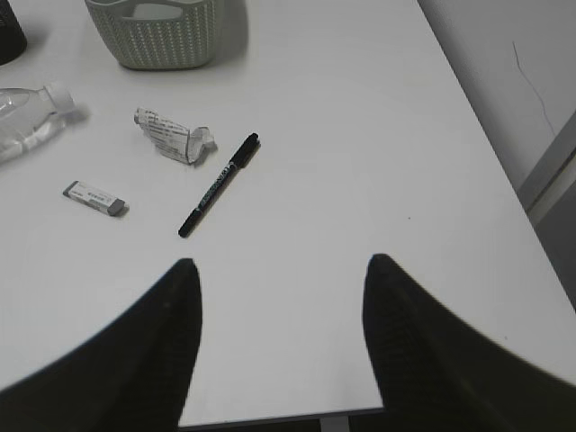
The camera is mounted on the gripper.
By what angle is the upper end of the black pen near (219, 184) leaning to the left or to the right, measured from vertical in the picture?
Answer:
38° to the right
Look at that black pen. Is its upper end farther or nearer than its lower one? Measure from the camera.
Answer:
farther
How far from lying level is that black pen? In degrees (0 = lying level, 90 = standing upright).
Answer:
1°
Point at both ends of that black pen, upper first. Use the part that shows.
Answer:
(257, 135) and (179, 235)
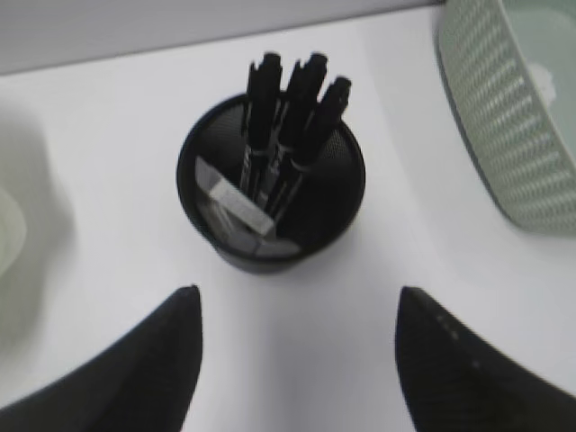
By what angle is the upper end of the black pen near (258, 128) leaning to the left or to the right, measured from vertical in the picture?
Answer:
7° to the right
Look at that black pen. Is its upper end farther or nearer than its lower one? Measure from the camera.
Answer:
nearer
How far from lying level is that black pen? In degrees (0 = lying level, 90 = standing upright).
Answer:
55°
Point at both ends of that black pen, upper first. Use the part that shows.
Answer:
(268, 52) and (249, 199)
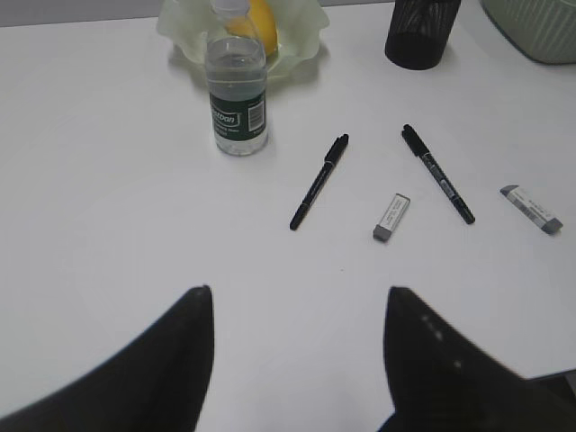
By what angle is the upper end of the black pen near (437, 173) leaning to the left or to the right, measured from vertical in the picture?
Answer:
36° to the left
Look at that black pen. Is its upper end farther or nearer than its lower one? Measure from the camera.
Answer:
farther
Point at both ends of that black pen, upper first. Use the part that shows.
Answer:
(403, 126) and (473, 222)
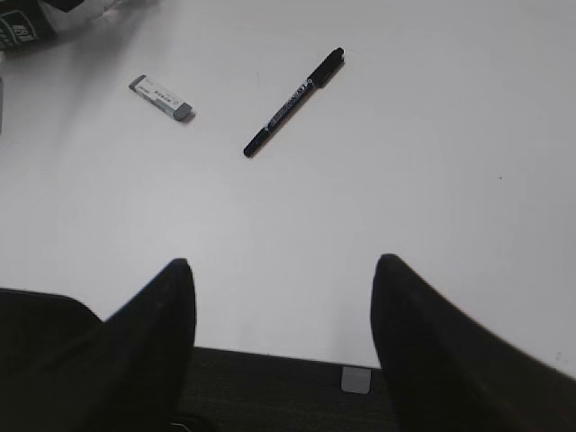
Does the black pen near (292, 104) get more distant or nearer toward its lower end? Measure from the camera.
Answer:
nearer
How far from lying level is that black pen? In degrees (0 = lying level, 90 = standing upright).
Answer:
1°
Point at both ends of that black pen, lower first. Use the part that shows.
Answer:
(244, 154) and (343, 50)
